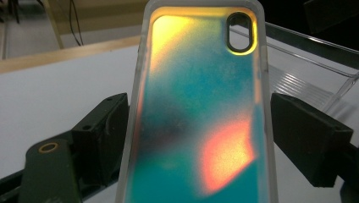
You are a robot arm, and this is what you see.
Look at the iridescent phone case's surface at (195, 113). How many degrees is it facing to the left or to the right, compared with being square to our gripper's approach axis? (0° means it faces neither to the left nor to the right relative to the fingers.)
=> left by 2 degrees
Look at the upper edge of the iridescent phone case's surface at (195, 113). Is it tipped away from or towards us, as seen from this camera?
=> away
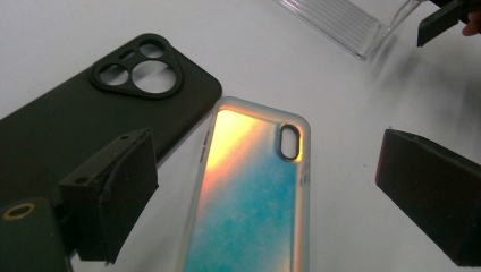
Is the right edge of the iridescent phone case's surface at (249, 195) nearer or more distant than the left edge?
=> more distant
